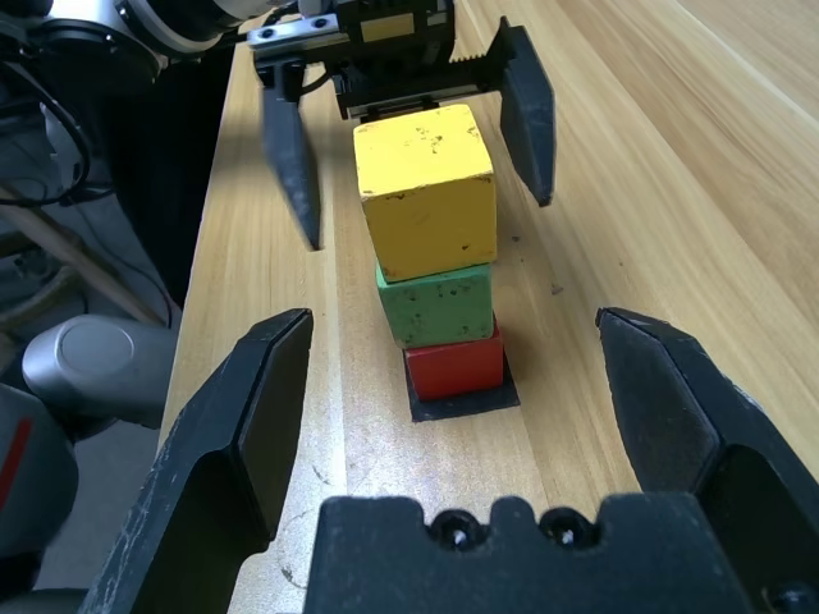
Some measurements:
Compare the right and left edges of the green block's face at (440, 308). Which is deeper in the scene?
Right

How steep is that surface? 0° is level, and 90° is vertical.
90°

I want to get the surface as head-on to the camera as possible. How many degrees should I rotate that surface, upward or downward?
Turn it 52° up

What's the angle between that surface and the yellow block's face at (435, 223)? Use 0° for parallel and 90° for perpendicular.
2°

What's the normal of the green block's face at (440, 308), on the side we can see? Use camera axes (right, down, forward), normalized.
[0.10, 0.78, -0.62]

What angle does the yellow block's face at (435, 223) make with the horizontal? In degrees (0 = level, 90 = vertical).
89°

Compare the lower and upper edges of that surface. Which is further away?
Lower

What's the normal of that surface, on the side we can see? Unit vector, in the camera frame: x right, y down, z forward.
[0.11, 0.75, -0.65]

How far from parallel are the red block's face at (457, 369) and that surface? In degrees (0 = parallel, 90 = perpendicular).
4°

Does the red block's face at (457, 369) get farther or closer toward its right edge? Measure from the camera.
Farther

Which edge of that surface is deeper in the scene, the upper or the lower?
Lower

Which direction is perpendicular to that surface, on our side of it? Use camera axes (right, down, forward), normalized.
[0.17, 0.73, -0.67]

